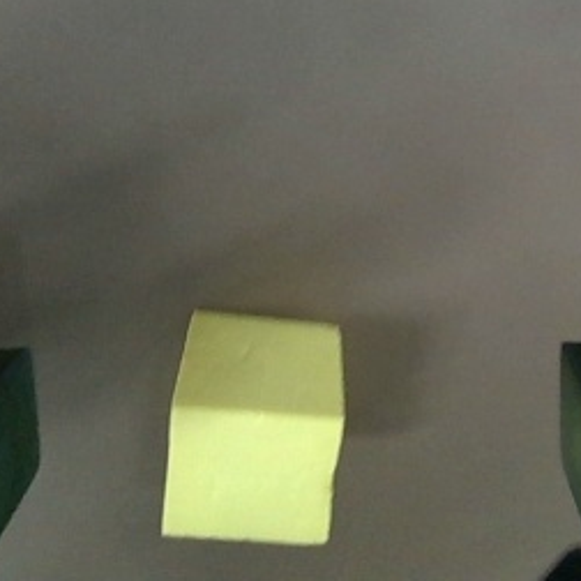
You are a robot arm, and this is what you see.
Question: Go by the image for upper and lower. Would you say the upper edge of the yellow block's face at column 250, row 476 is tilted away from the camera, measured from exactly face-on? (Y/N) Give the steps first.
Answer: Normal (right, down, forward): [-0.04, 0.46, -0.89]
Result: N

